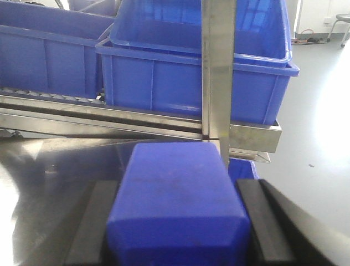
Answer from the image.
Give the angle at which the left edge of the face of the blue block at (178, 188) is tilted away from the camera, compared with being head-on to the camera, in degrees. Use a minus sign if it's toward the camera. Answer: 3
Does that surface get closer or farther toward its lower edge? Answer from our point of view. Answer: Closer.
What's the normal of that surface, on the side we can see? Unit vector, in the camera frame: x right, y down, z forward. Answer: [-0.04, -0.92, -0.40]
